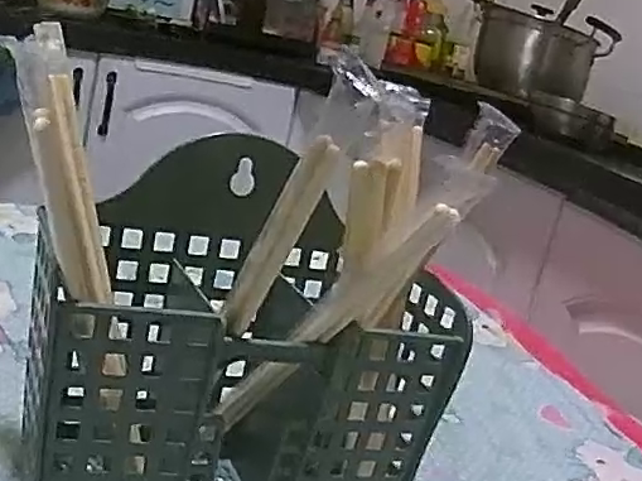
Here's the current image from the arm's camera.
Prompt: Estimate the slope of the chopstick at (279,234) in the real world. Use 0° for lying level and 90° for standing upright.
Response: 67°.

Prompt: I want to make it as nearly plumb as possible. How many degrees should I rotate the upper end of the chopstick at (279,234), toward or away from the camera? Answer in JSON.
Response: {"turn": "away", "degrees": 20}

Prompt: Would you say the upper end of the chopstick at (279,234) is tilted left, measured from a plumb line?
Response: No.

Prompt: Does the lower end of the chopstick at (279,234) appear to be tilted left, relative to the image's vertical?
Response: Yes.

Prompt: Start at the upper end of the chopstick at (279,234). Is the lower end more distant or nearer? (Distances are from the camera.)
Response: More distant.

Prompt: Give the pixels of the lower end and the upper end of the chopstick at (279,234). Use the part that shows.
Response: (228,332) and (328,136)

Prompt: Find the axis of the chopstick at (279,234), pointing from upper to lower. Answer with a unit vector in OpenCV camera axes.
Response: [-0.42, 0.74, 0.53]

